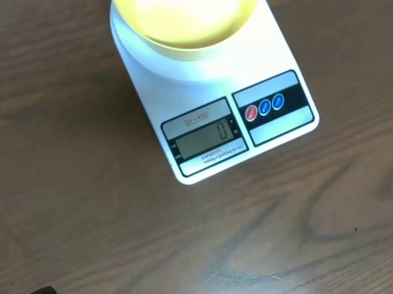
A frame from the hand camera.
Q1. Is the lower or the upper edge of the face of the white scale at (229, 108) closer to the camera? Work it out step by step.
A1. Normal (right, down, forward): [0.03, -0.14, -0.99]
Result: the lower edge

